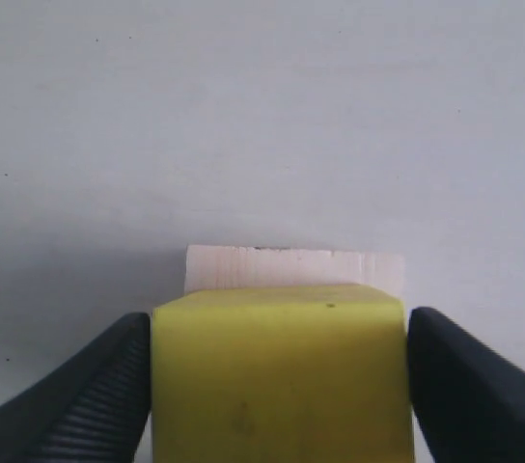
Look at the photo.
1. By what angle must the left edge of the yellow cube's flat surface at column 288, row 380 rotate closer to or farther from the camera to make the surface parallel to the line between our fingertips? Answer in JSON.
{"turn": "closer", "degrees": 1}
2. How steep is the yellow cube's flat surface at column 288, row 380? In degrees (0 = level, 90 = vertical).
4 degrees
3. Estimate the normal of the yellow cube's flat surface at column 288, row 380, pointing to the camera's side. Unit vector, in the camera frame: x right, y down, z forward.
x=-0.02, y=-0.07, z=-1.00
